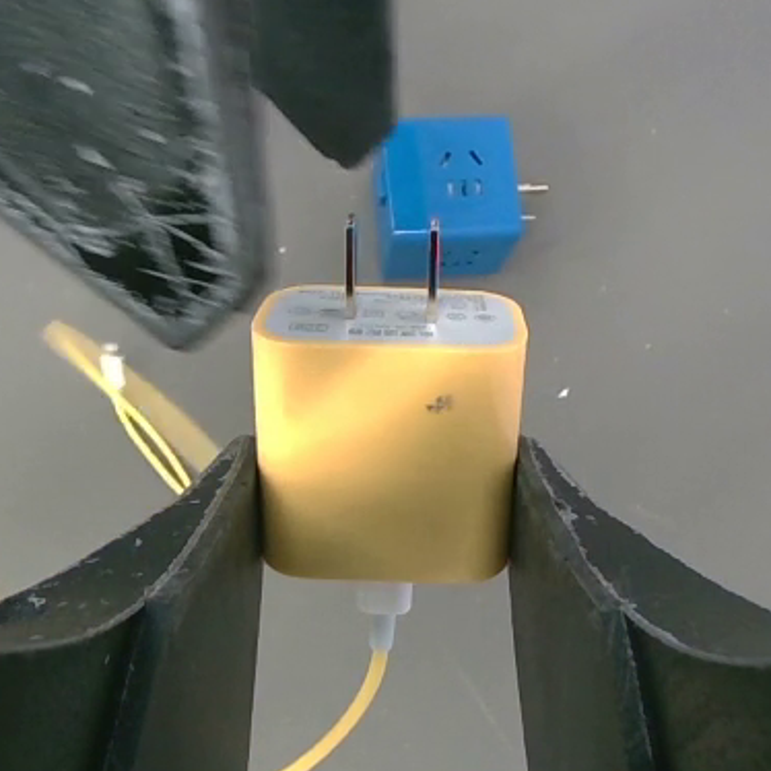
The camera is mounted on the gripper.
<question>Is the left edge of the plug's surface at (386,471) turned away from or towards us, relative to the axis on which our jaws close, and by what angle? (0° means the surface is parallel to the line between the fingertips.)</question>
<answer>0°.</answer>
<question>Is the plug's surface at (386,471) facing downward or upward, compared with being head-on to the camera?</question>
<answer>Downward.</answer>
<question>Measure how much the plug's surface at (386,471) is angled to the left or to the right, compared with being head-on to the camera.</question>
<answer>2° to the left.</answer>
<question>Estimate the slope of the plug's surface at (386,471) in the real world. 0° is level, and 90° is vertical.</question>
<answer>35°.</answer>
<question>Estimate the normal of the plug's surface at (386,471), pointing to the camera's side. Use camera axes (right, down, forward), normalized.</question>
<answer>[-0.02, 0.40, -0.92]</answer>
